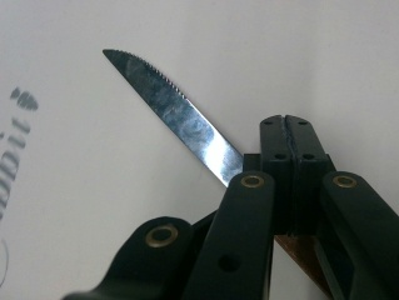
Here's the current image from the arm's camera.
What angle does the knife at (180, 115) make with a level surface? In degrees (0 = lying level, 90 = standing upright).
0°
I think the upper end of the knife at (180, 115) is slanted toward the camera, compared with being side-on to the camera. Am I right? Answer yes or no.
no
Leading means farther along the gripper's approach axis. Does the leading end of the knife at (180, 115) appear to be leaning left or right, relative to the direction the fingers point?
left
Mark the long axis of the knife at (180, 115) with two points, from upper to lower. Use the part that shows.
(110, 44) and (238, 174)
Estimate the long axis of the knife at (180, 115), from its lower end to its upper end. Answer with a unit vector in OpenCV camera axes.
x=-0.62, y=-0.66, z=0.42
